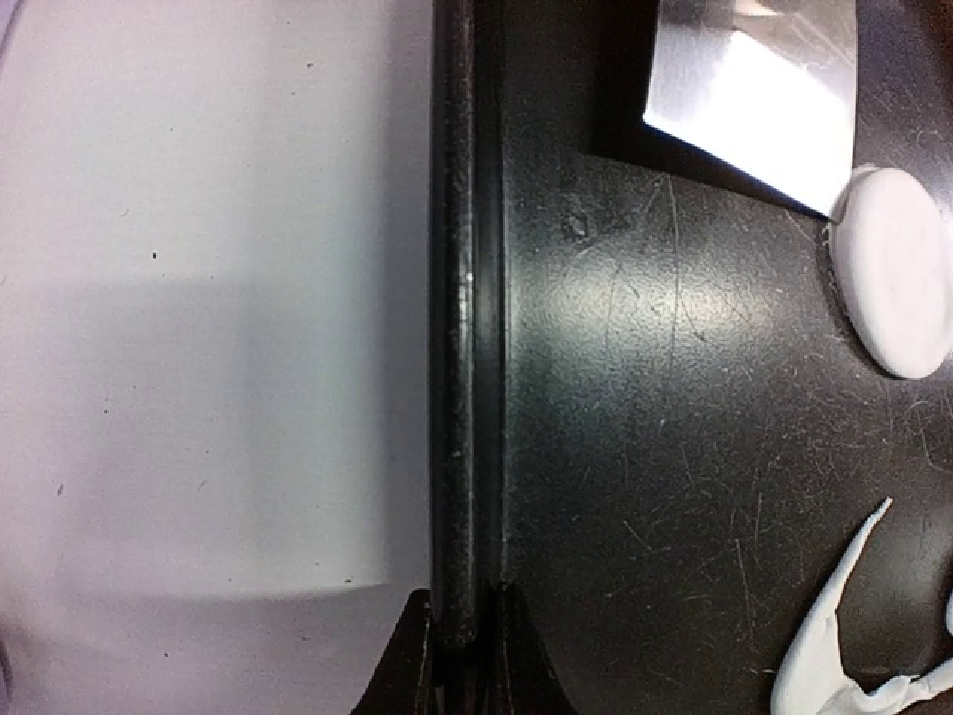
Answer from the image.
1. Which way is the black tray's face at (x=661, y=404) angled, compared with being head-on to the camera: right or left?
Right.
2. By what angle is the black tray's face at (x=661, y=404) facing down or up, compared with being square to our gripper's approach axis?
Up by 24°.
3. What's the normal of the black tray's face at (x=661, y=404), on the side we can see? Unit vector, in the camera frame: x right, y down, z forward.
x=0.13, y=0.05, z=-0.99
